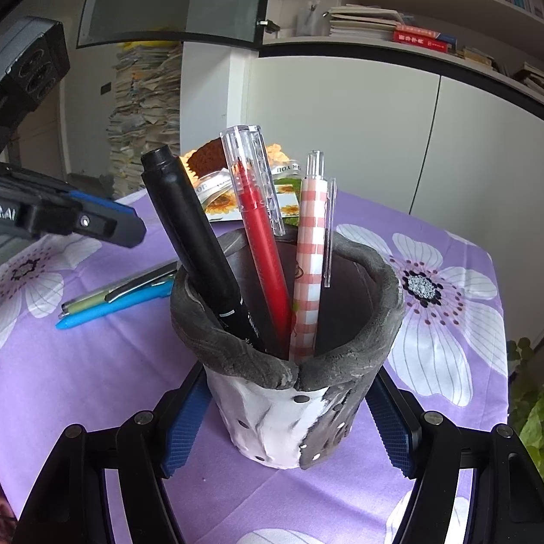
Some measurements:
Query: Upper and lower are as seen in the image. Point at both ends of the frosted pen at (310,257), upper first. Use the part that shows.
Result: (316,150) and (301,363)
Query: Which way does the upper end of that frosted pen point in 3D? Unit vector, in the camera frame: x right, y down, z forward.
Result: x=0.05, y=-0.98, z=-0.18
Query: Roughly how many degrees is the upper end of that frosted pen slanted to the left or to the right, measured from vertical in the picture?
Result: right by 4°
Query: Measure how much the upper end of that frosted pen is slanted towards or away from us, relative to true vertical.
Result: away by 25°
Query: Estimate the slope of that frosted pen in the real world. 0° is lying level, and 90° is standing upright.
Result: 65°
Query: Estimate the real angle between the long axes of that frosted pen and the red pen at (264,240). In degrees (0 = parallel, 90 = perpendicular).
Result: 14°
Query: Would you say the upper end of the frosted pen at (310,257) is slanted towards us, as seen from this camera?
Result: yes
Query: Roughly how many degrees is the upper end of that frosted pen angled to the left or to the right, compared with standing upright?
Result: left by 5°
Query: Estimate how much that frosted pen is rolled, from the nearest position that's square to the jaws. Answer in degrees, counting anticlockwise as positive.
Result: -3
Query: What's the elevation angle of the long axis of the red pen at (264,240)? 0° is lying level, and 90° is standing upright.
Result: 63°
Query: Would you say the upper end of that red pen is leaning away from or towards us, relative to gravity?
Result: away
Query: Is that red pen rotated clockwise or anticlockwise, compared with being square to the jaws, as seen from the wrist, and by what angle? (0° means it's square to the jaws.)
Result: anticlockwise by 11°
